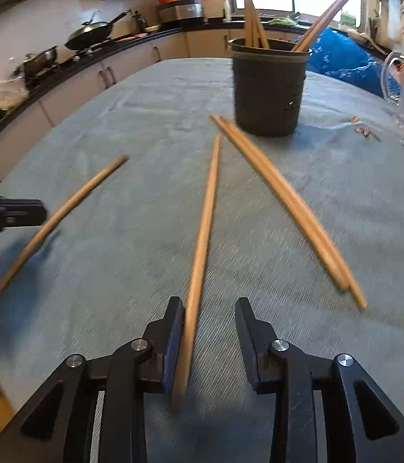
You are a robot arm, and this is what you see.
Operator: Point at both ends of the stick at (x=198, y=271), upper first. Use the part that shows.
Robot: (x=219, y=134) and (x=178, y=407)
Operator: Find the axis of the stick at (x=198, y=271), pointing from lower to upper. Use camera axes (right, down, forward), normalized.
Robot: [0.13, -0.84, 0.52]
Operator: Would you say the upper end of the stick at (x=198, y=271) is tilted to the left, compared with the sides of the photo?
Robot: No.
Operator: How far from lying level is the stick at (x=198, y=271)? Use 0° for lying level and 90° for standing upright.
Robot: 1 degree.
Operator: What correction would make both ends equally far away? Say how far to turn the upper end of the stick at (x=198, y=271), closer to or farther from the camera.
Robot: Turn it closer to the camera by 33 degrees.
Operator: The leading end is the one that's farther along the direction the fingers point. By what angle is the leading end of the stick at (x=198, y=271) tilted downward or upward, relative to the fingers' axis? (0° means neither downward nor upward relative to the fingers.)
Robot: Up by 47 degrees.
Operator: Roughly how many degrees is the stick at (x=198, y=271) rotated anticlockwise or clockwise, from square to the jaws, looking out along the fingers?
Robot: Clockwise by 10 degrees.
